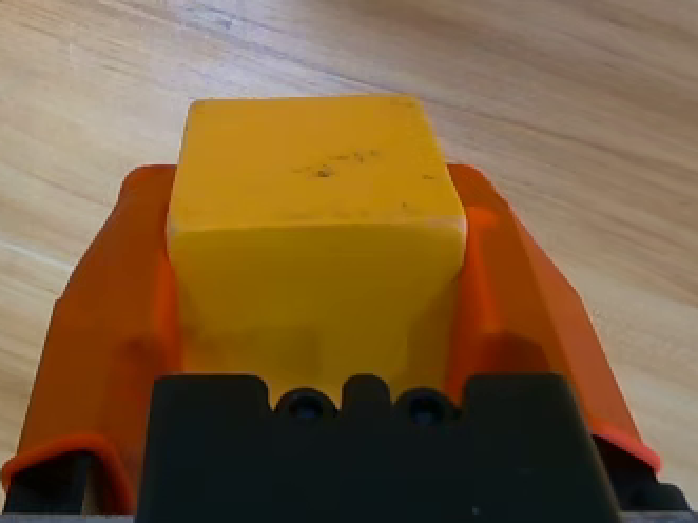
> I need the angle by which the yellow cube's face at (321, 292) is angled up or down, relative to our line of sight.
38 degrees down
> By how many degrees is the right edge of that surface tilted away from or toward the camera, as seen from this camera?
4 degrees away
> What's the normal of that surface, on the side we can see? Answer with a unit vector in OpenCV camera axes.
[0.08, 0.59, -0.81]
